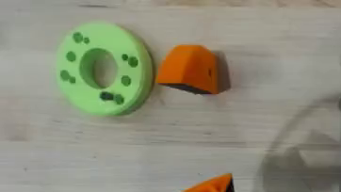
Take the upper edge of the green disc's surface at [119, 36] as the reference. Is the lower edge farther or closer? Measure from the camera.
Closer.

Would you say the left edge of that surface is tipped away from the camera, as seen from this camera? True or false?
True.

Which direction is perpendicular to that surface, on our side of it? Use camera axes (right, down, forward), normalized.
[-0.41, -0.09, -0.91]

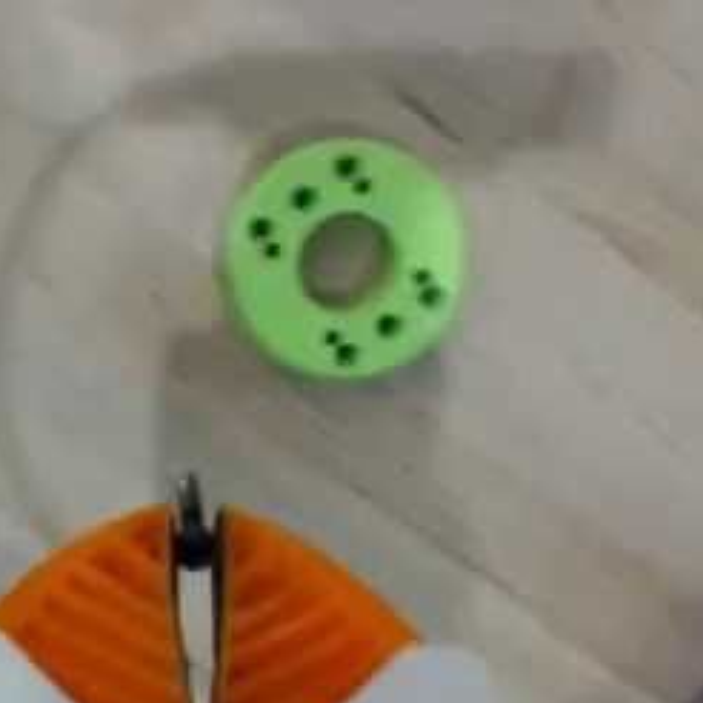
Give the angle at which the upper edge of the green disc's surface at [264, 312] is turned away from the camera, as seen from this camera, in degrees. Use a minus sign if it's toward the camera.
-7

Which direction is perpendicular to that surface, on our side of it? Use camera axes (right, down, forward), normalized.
[0.15, 0.15, -0.98]

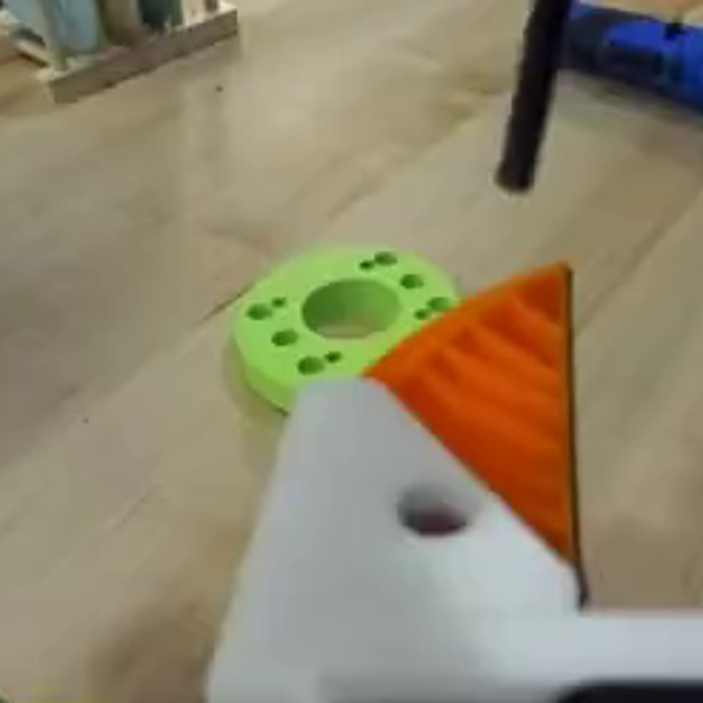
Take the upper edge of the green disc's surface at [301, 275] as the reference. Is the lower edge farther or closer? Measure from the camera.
Closer.

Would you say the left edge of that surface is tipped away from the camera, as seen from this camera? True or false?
True.

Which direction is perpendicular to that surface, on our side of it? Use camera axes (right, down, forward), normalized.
[-0.09, -0.75, -0.65]

